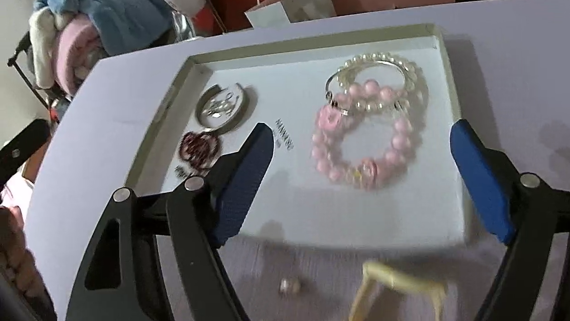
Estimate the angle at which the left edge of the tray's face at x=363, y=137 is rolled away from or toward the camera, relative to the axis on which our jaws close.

away by 12°

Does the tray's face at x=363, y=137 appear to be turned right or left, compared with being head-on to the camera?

left

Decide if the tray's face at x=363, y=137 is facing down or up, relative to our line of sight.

up

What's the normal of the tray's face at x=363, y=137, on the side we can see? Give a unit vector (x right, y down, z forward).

[-0.42, -0.41, -0.81]

